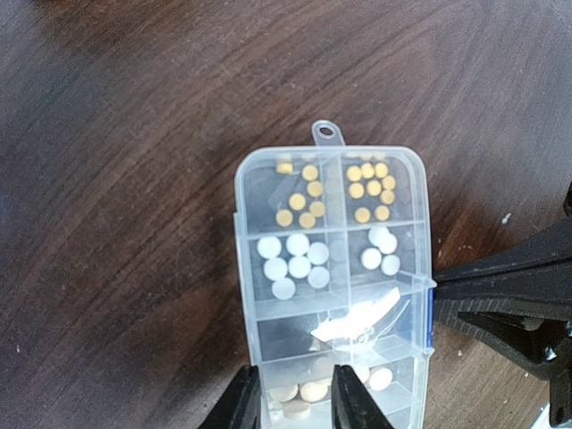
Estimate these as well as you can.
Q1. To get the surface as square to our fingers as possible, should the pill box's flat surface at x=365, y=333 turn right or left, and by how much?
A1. turn it left by 13°

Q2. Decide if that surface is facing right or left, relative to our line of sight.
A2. right

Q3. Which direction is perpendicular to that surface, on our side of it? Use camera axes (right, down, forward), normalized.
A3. (0.16, -0.05, -0.98)

